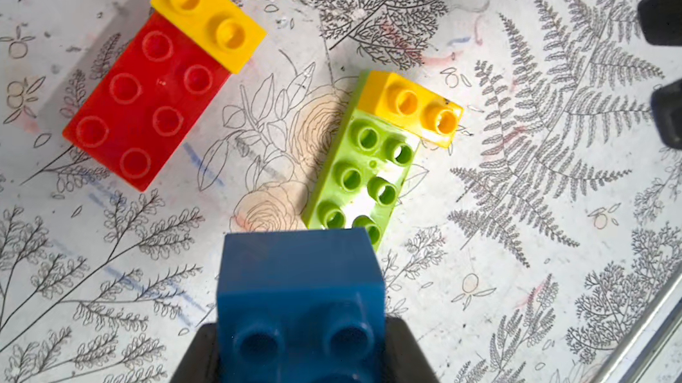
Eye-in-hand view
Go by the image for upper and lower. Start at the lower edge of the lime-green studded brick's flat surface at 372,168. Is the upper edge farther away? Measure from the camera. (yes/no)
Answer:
No.
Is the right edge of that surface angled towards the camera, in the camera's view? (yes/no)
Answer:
No.
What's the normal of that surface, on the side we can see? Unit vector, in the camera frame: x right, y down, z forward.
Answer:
(0.28, 0.27, -0.92)
